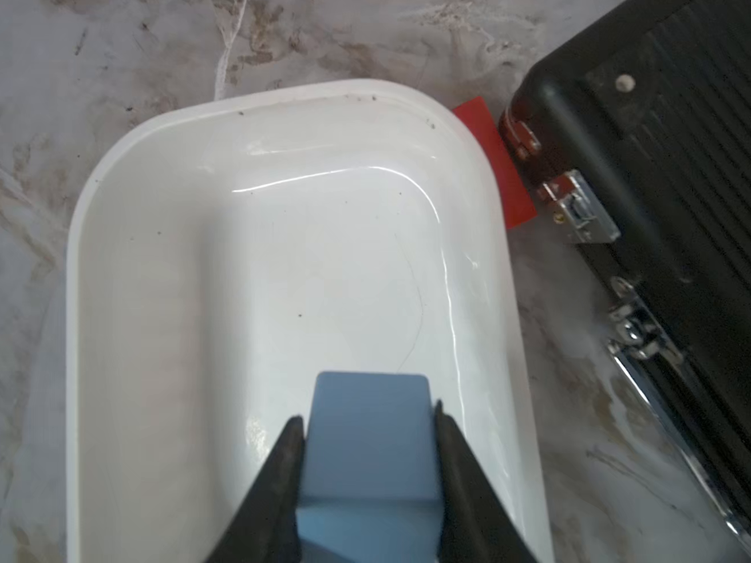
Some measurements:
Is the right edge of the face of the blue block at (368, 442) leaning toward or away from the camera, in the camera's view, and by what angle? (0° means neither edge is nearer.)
3° away
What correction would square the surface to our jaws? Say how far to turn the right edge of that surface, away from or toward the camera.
turn it 3° toward the camera
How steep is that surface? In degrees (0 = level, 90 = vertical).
56°
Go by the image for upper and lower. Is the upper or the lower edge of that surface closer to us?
lower
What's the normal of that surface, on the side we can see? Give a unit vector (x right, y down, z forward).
x=0.06, y=-0.79, z=-0.61
